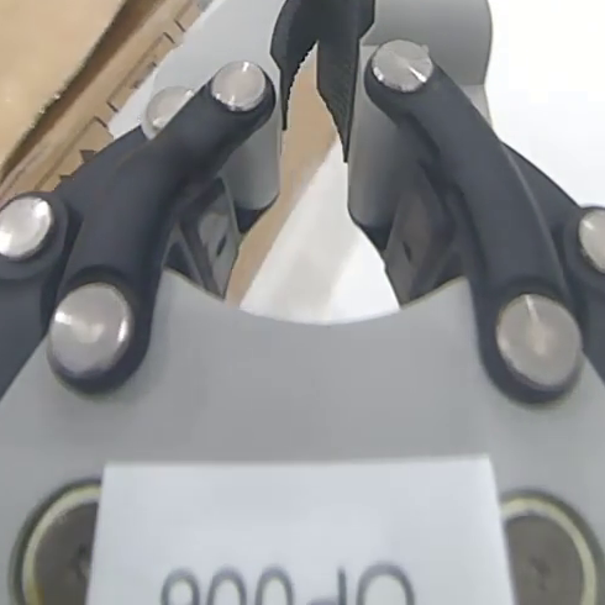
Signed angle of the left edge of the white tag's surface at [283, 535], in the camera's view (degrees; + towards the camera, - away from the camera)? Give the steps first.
Normal (right, down, forward): x=-0.03, y=-0.32, z=-0.95
Result: -3
